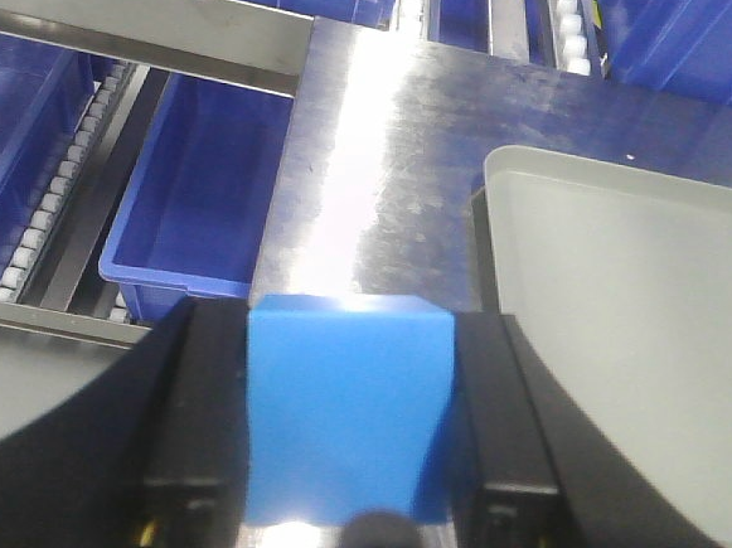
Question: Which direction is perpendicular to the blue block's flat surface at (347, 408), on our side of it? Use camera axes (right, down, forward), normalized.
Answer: (0.11, 0.26, -0.96)

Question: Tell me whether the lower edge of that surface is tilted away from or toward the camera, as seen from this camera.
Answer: Away.

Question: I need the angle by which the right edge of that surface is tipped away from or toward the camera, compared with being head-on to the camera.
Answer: 5 degrees away.

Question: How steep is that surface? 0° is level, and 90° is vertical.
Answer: 52 degrees.

